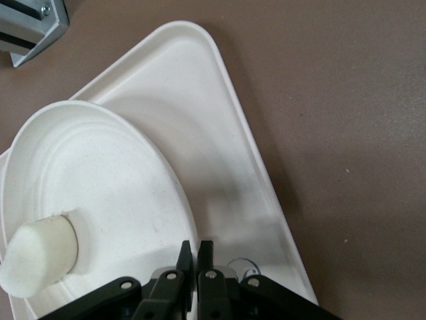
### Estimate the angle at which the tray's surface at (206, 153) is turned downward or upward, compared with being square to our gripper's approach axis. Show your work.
Normal (right, down, forward): (-0.43, 0.05, -0.90)
Fingers: (0.00, -0.11, 0.99)
Result: 4° upward

